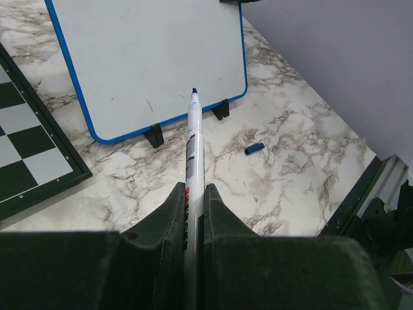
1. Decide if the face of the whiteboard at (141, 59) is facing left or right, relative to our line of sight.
right
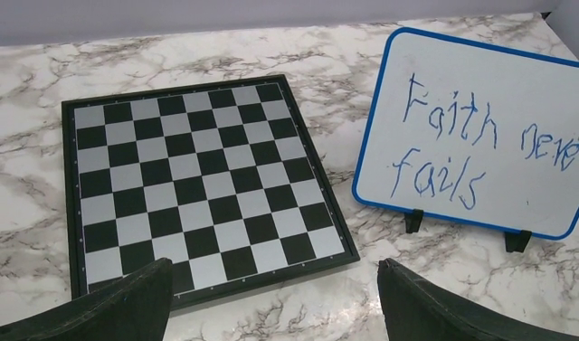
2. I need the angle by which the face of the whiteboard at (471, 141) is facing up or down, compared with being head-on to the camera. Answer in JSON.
{"direction": "down", "degrees": 6}
